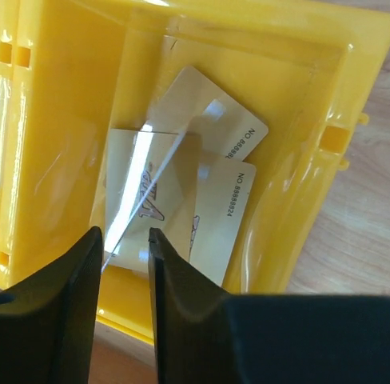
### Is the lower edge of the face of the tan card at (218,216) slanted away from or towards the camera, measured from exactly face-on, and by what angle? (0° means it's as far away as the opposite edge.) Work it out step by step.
Normal (right, down, forward): x=-0.19, y=0.22, z=-0.96
Result: 17° away from the camera

